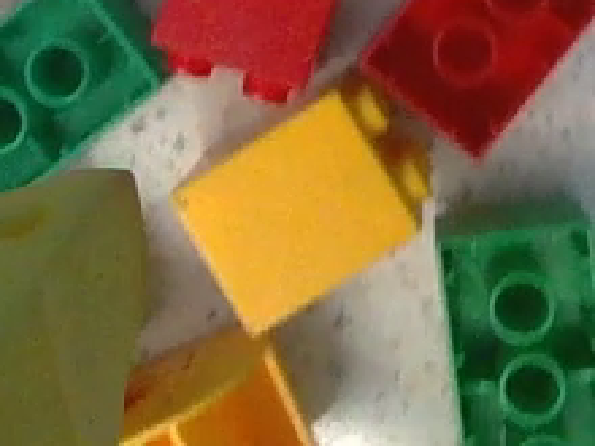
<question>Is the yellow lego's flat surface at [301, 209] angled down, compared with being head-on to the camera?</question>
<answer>Yes</answer>
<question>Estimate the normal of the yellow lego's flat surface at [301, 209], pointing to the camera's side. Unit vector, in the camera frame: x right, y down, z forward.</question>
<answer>(-0.10, 0.29, -0.95)</answer>
